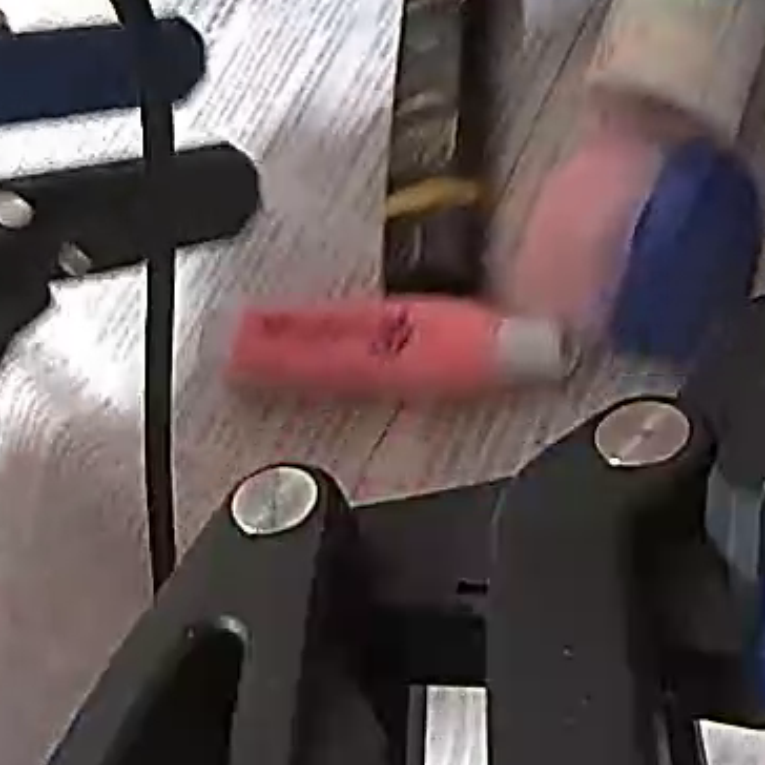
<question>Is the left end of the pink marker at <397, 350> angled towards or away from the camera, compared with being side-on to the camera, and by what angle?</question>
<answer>away from the camera by 38 degrees</answer>
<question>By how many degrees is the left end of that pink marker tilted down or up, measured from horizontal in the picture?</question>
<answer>0 degrees</answer>
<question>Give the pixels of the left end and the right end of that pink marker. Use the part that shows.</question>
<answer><225, 348> and <571, 345></answer>
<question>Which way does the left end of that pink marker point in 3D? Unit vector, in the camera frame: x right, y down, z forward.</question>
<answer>(-0.78, 0.04, 0.62)</answer>
